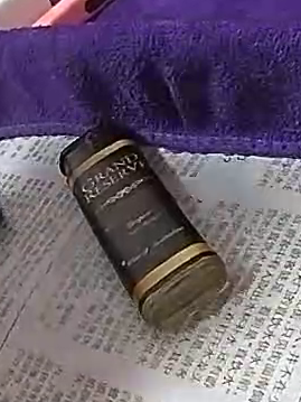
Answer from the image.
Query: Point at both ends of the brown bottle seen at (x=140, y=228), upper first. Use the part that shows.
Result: (x=86, y=132) and (x=199, y=320)
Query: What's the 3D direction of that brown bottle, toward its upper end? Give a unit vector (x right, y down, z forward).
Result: [-0.35, -0.51, 0.78]
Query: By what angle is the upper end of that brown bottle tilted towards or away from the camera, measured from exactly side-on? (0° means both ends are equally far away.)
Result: away by 52°
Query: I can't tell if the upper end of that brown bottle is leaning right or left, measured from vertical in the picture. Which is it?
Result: left
